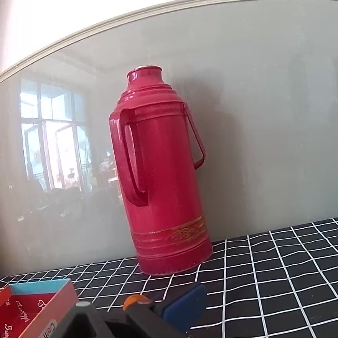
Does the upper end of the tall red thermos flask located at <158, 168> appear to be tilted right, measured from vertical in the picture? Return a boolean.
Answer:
false
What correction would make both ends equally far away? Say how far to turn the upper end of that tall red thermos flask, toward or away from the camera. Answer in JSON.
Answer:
{"turn": "away", "degrees": 3}
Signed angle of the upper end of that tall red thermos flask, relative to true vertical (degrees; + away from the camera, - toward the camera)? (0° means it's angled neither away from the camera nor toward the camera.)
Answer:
-1
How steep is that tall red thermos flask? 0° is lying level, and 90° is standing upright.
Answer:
88 deg
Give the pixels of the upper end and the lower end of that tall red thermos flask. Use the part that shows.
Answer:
<148, 65> and <180, 271>
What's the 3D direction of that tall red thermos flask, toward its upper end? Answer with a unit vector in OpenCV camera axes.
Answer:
x=-0.17, y=-0.98, z=-0.05
